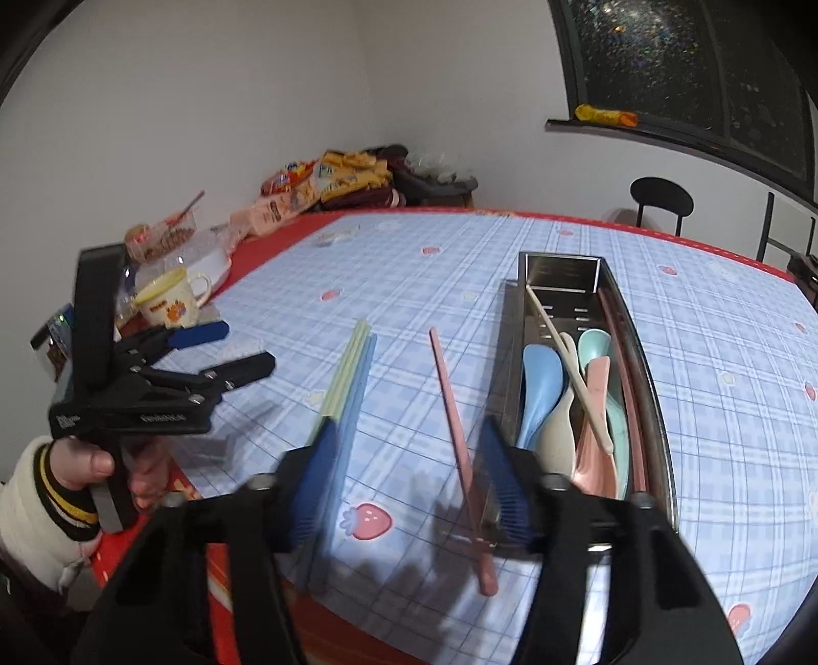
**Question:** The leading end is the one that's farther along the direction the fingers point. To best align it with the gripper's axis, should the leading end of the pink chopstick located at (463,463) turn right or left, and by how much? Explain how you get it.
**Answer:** Ends: upper (432,327); lower (490,596)
Axis, lower to upper (right, down, forward): (-0.08, -0.59, 0.80)
Fingers: (-0.01, -0.23, 0.97)
Result: Turn it 5° right.

